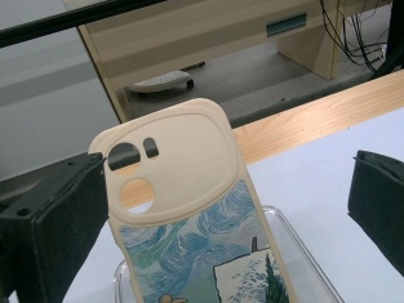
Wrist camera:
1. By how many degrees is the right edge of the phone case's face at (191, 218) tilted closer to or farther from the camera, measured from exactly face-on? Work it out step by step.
Normal (right, down, forward): x=0.09, y=-0.10, z=-0.99
Result: Farther from the camera by 3 degrees.
